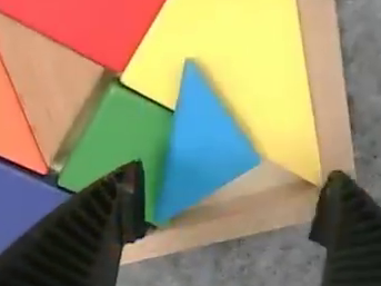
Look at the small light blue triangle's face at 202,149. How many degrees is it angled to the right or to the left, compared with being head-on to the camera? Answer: 8 degrees to the right.
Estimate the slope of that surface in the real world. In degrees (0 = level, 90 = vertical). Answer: 2 degrees.
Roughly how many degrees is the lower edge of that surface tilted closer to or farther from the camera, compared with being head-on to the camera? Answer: 29 degrees farther from the camera.
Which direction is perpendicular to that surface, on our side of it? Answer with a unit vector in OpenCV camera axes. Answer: (0.09, 0.48, -0.87)
